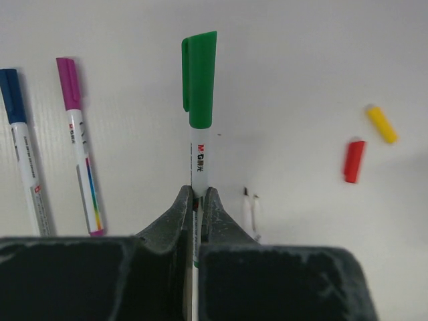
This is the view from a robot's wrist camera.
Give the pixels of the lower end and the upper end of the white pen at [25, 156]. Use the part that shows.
[41, 237] and [8, 68]

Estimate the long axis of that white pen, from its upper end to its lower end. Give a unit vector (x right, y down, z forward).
(0.20, 0.98, -0.02)

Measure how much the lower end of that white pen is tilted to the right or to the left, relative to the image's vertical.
11 degrees to the right.

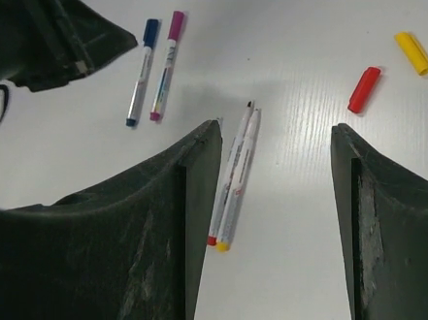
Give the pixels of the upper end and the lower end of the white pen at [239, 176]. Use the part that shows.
[258, 108] and [220, 251]

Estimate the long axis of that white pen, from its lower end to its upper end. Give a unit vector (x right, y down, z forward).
(0.27, -0.96, 0.11)

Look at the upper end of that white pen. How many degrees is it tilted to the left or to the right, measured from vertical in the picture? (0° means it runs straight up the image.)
15 degrees to the right.

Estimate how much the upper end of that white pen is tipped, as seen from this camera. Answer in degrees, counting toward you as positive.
-5

